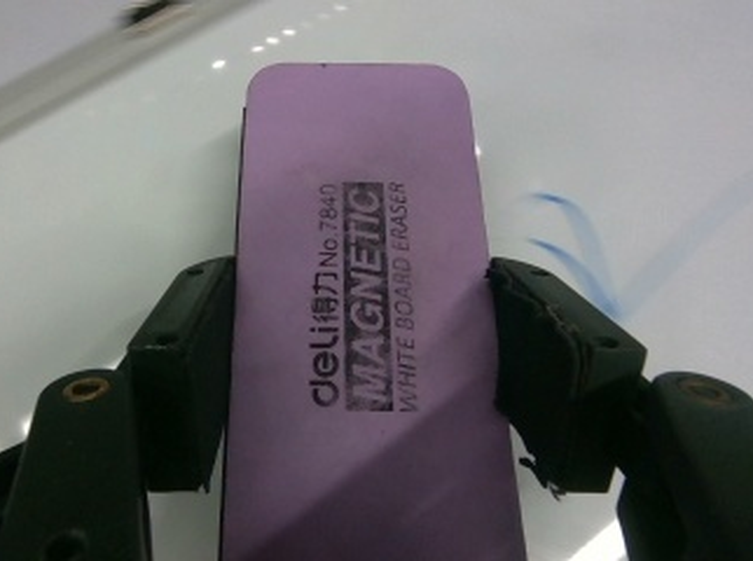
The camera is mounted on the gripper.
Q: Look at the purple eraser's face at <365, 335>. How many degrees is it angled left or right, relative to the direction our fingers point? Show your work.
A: Normal (right, down, forward): x=0.13, y=-0.31, z=-0.94
Fingers: x=-0.12, y=-0.30, z=0.95
Result: 1° right
